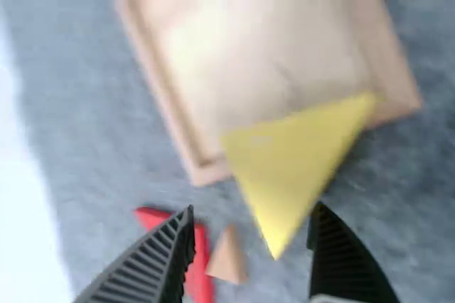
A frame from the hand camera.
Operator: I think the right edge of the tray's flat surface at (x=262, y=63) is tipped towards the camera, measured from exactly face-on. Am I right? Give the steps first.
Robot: Normal (right, down, forward): (-0.66, 0.21, -0.72)
Result: yep
